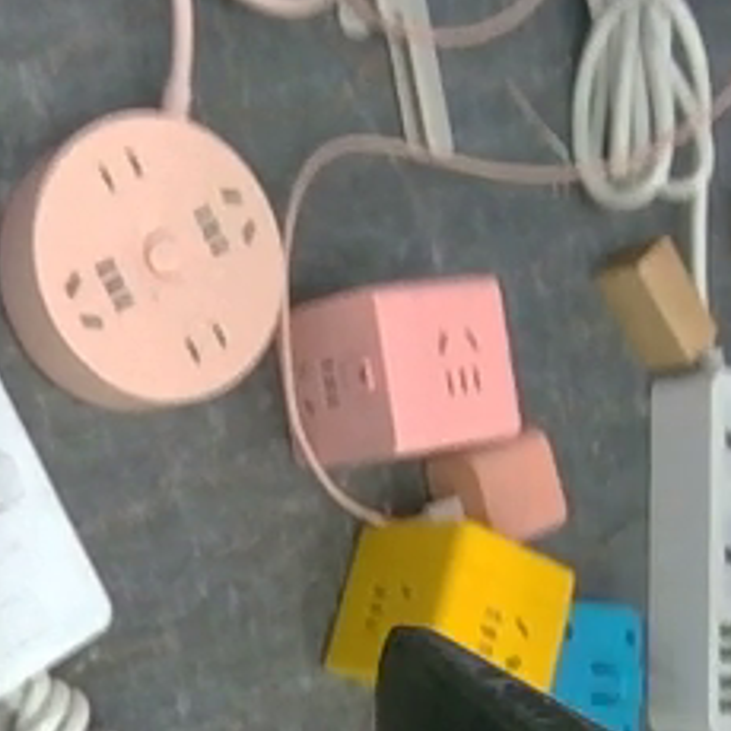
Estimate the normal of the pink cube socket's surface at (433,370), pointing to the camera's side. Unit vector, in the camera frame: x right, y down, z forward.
(0.64, -0.12, -0.76)
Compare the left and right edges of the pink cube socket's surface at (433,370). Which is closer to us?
Left
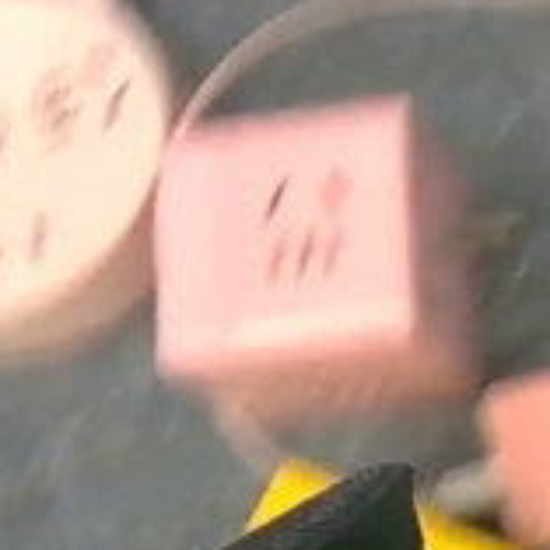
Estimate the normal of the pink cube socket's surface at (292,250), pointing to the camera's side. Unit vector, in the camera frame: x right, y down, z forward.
(-0.36, -0.34, -0.87)
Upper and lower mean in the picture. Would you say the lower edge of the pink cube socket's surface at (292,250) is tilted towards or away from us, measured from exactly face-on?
Towards
